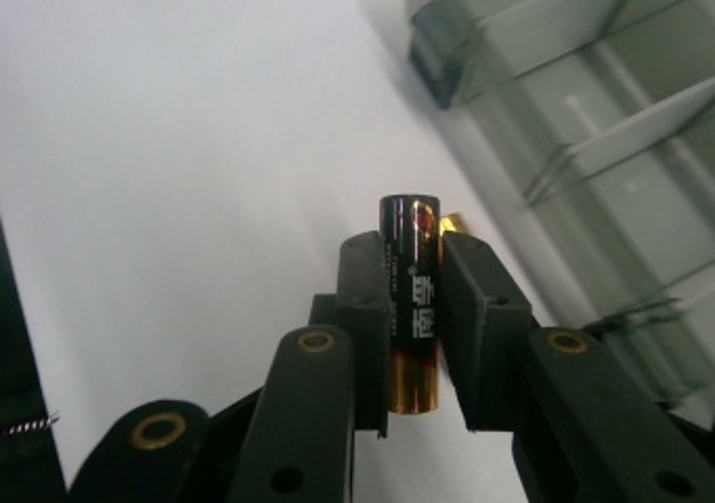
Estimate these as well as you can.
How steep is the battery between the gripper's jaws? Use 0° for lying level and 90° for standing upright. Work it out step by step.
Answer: Ends: upper (407,194); lower (417,413)
Axis, lower to upper (right, down, forward): (-0.03, -0.99, 0.10)
Up: (-0.08, -0.25, -0.96)
Result: 9 deg
